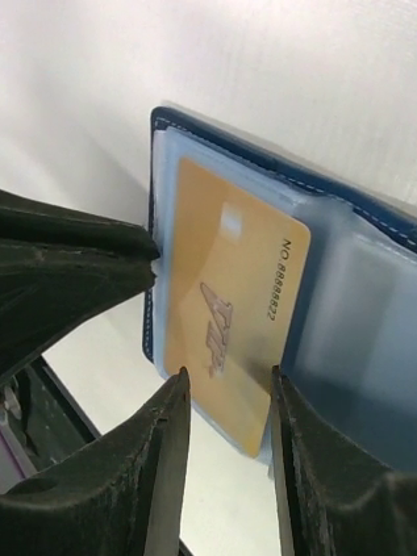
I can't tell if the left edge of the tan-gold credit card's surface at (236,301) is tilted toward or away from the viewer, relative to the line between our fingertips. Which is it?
away from the viewer
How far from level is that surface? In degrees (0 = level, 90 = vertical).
1°
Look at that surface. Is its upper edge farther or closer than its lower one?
closer
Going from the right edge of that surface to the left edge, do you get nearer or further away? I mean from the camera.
further away
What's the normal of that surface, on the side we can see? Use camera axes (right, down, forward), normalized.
[-0.78, 0.25, -0.57]
